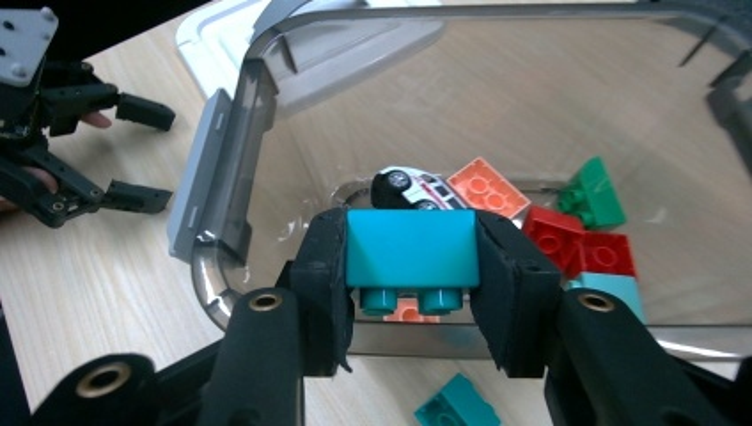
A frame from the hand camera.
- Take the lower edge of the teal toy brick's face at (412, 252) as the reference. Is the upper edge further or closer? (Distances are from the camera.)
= Further.
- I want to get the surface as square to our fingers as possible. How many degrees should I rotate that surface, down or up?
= Turn it 34 degrees down.
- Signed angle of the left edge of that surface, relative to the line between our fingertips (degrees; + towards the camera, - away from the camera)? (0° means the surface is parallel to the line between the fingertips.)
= 2
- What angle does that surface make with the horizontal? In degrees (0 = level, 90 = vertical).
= 13 degrees.
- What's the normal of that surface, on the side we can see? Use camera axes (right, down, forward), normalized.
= x=0.04, y=-0.27, z=-0.96
